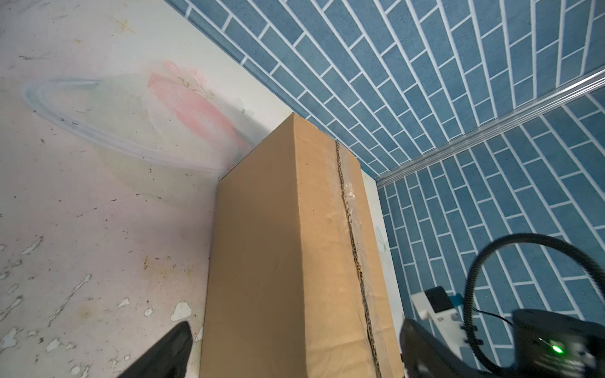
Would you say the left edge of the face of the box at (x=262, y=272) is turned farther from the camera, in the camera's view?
yes
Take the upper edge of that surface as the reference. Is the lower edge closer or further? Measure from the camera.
closer
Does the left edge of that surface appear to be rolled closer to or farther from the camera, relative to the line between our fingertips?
farther from the camera
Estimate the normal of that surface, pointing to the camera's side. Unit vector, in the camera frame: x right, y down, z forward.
x=-0.72, y=-0.31, z=-0.62
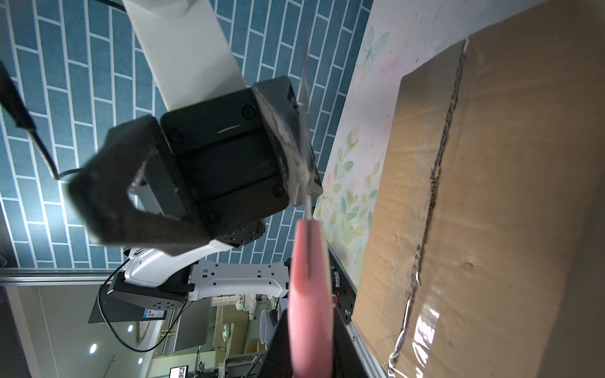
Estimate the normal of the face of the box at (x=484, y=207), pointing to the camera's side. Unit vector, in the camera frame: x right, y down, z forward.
x=-0.92, y=-0.14, z=-0.35
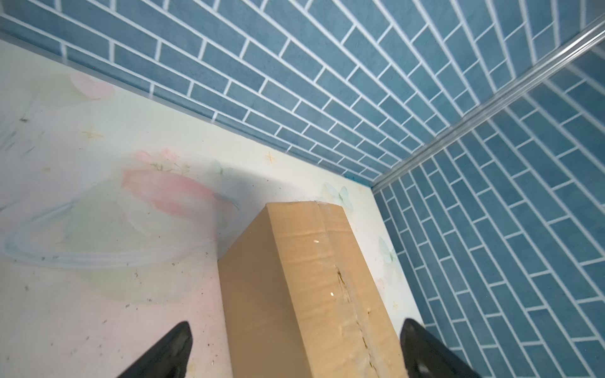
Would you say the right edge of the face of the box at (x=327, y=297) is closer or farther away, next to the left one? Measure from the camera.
farther away
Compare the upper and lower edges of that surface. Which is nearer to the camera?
the lower edge
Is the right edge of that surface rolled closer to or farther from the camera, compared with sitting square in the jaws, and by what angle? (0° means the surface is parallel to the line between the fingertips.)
34 degrees farther from the camera
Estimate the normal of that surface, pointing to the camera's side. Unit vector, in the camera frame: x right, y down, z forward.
x=0.59, y=-0.53, z=-0.61
